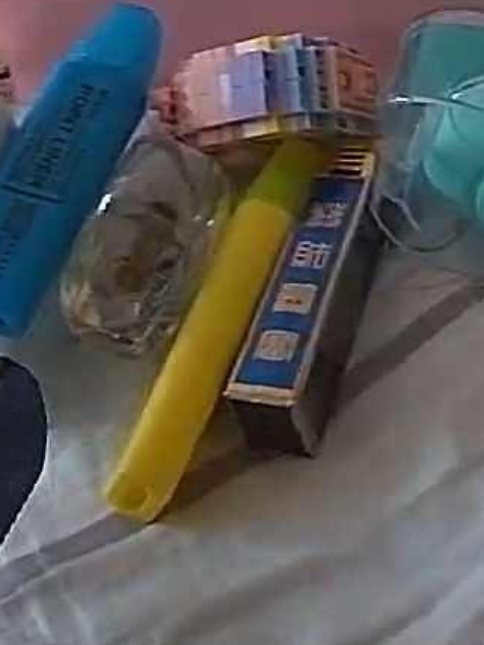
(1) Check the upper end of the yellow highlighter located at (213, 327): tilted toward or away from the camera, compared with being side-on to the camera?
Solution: away
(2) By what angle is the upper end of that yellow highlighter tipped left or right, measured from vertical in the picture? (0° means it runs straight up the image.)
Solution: right by 24 degrees
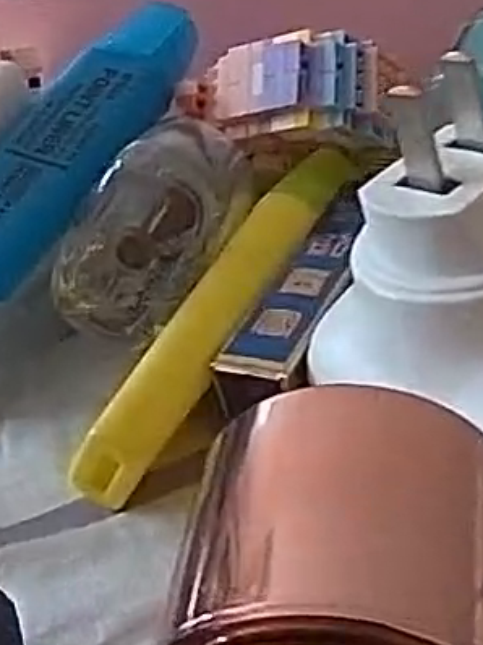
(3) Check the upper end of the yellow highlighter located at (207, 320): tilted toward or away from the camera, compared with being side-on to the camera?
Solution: away
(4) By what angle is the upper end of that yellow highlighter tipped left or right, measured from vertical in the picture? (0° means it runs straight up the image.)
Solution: right by 35 degrees
